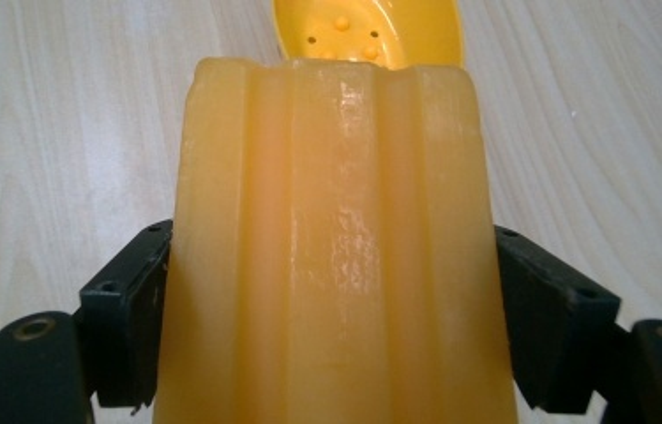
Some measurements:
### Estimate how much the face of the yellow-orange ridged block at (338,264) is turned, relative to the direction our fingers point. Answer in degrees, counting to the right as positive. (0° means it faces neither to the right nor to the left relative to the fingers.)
0

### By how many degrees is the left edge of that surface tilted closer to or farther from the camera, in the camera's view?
closer by 8 degrees

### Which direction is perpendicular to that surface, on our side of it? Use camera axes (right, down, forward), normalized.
x=0.12, y=-0.22, z=-0.97

